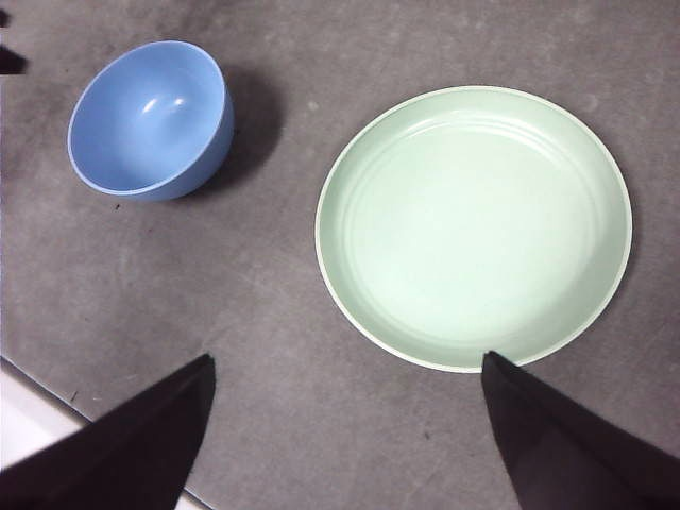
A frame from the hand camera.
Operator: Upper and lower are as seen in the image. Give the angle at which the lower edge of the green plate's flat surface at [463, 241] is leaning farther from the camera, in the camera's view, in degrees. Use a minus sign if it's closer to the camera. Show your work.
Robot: Normal (right, down, forward): (-0.25, -0.29, -0.92)
Result: -19
